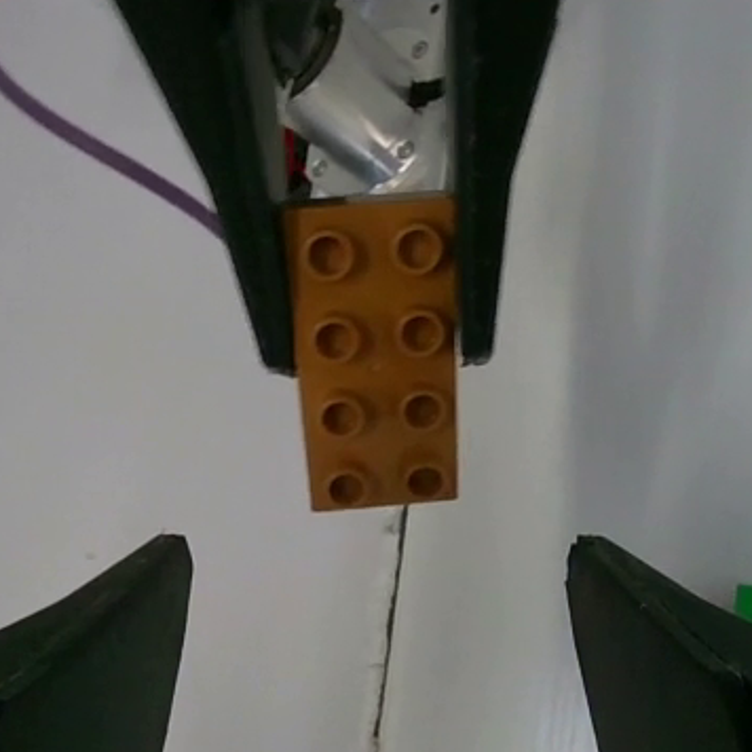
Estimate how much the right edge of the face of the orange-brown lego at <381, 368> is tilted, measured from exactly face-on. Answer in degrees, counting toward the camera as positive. -3
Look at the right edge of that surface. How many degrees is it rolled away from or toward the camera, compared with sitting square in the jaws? away by 3 degrees
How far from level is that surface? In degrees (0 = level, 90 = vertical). 53 degrees
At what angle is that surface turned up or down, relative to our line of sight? down by 21 degrees
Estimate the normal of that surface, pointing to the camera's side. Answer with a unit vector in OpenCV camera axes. (0.04, 0.37, -0.93)
